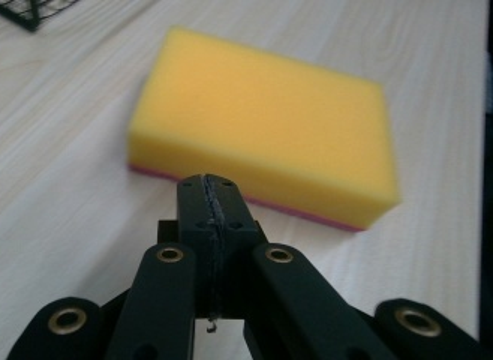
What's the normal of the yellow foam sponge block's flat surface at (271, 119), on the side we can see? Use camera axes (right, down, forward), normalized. [0.31, -0.48, -0.82]
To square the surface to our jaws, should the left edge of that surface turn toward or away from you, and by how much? Turn it away from me by 7°.
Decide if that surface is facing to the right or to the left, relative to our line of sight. To the right.
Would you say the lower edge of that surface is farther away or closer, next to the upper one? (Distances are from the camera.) Closer.
